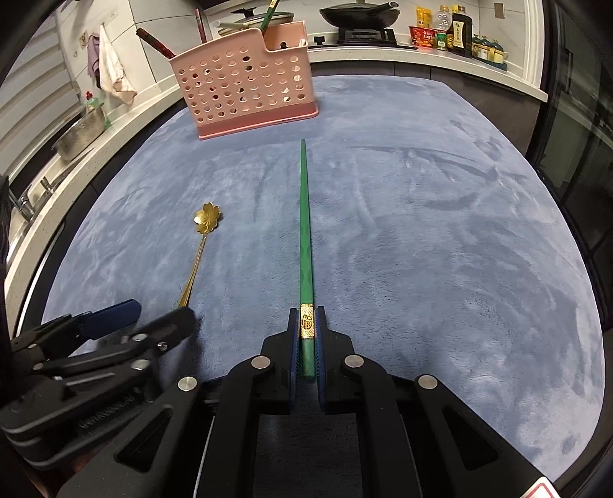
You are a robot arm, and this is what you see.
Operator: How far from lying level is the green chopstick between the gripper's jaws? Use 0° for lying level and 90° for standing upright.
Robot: 2 degrees.
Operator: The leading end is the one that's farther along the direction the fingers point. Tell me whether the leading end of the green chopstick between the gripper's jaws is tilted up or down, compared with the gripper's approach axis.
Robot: Up.
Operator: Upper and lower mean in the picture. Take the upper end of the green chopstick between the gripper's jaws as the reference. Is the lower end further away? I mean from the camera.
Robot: No.
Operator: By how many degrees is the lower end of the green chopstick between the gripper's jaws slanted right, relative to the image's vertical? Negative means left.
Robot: 2
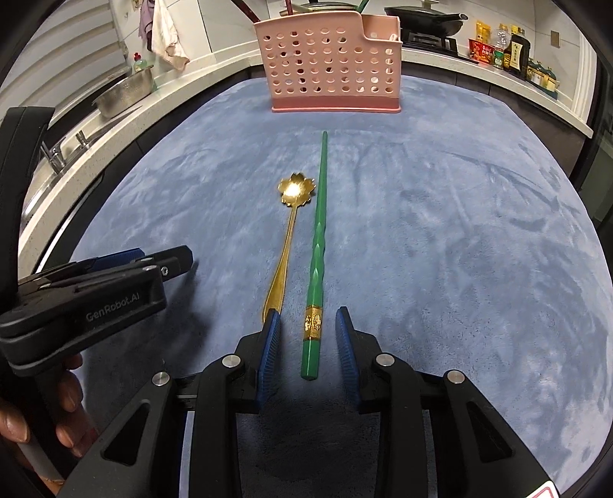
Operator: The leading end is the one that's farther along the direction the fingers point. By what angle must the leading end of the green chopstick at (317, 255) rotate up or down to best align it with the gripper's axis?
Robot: Turn it down by 42 degrees.
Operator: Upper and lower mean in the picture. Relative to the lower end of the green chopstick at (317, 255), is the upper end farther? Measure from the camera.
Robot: Yes.
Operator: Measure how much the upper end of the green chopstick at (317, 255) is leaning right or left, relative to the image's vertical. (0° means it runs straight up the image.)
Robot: Right by 4 degrees.
